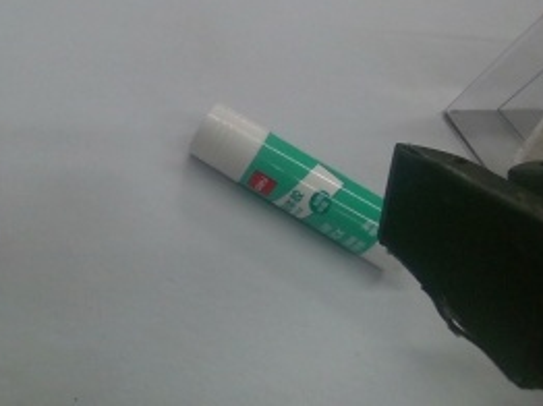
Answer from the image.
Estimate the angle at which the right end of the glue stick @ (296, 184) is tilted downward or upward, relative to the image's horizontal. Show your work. Ends: right (406, 253); left (201, 124)
Result: 32° downward
